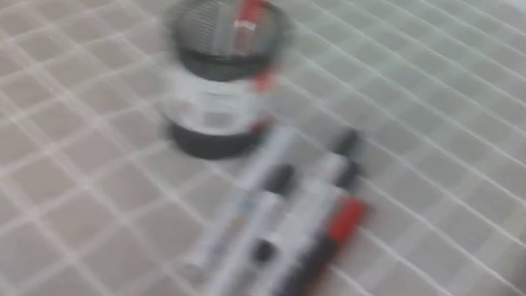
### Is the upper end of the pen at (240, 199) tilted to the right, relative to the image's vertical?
Yes.

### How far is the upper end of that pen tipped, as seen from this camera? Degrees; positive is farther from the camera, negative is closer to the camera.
41

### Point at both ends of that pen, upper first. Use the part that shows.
(286, 124) and (190, 280)

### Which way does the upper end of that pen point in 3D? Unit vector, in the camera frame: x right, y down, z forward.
(0.38, -0.60, 0.71)

